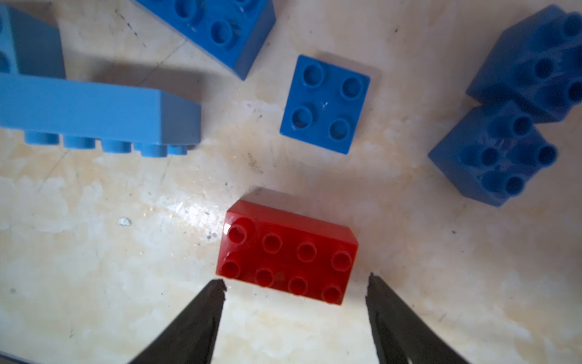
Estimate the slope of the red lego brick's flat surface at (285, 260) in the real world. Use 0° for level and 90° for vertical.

1 degree

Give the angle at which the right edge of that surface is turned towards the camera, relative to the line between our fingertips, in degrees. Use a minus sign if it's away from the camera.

0

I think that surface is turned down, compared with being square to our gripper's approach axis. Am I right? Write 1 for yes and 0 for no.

0

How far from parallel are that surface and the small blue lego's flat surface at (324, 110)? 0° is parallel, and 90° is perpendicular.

3 degrees

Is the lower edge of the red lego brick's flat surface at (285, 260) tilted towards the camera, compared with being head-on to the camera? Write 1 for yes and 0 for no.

0

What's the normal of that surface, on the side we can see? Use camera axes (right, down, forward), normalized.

(0.00, 0.15, -0.99)

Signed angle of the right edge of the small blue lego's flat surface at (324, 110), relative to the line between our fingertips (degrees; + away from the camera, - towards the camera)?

-1

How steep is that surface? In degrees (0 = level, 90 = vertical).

2 degrees

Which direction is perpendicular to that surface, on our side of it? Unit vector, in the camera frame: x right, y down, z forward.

(-0.04, 0.11, -0.99)

